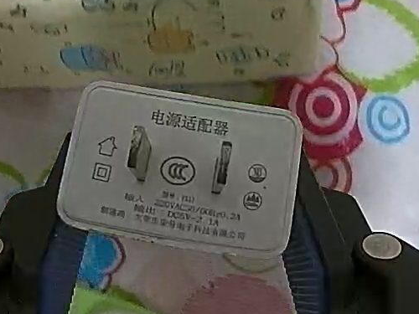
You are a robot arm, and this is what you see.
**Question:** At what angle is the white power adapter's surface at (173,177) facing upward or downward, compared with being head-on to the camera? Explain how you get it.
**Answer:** Normal (right, down, forward): (-0.02, -0.14, -0.99)
Result: 6 degrees up

